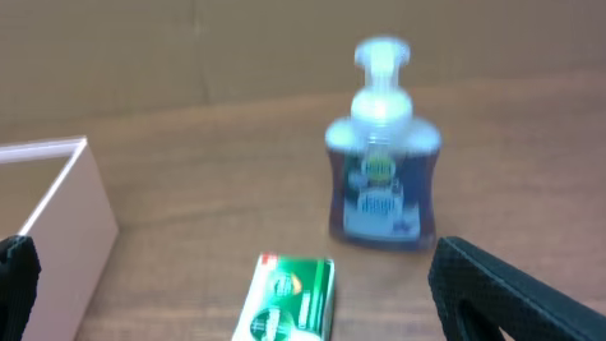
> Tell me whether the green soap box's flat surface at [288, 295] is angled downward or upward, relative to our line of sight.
Up.
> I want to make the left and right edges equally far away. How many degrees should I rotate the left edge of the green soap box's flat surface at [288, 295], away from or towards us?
Turn it towards us by 5°.
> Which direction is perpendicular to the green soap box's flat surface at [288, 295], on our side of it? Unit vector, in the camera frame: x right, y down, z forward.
x=-0.07, y=-0.78, z=-0.62
